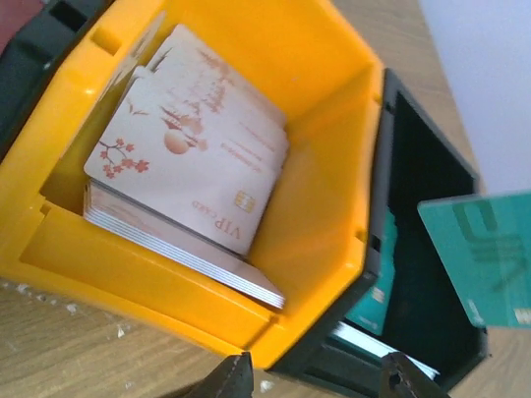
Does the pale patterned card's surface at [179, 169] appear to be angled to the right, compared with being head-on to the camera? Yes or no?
Yes
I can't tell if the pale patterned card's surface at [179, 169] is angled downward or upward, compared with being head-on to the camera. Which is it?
Up
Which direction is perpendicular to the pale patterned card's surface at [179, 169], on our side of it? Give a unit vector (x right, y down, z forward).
[0.59, -0.21, -0.78]
